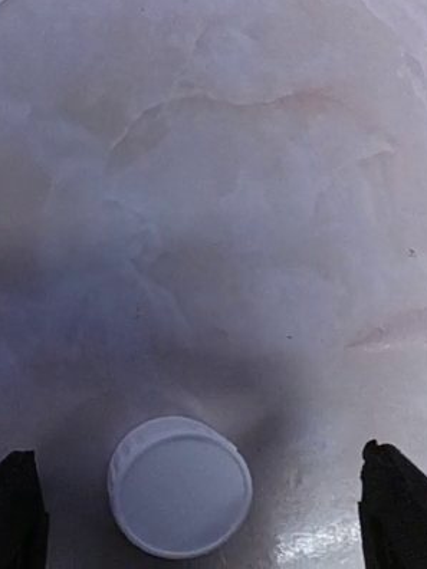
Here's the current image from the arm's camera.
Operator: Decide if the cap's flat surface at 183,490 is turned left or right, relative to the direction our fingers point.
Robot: Right
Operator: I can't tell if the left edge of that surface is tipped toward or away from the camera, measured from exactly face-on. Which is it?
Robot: Toward
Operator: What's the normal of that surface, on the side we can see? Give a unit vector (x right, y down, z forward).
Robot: x=0.26, y=-0.04, z=-0.97
